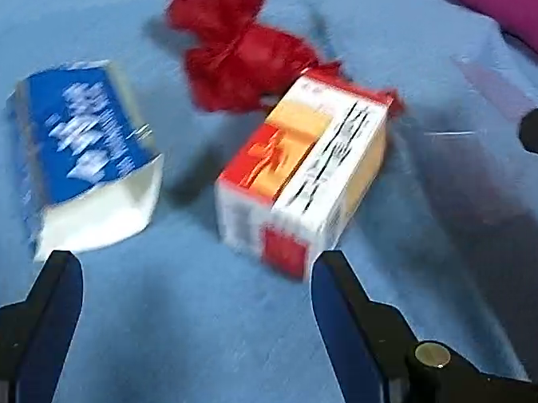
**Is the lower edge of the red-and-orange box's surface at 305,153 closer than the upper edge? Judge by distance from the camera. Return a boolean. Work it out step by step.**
Normal (right, down, forward): x=0.05, y=-0.57, z=-0.82
Result: true

